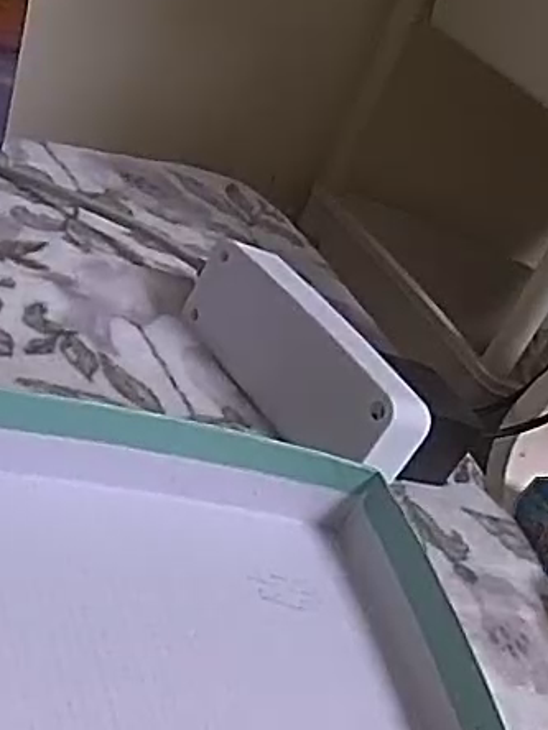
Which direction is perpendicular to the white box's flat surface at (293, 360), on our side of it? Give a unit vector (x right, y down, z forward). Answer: [-0.64, -0.11, -0.76]
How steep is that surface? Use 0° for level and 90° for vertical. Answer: 83 deg
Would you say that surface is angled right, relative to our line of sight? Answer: no
